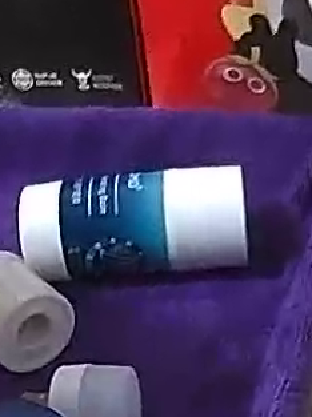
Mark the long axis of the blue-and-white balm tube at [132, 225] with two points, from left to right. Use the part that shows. [20, 242] and [246, 213]
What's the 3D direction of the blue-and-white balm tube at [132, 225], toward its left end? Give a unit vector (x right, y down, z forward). [-0.98, 0.12, 0.17]
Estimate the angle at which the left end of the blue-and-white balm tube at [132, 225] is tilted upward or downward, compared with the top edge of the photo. 7 degrees down
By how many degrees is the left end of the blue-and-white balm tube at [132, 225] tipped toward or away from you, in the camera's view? 12 degrees away
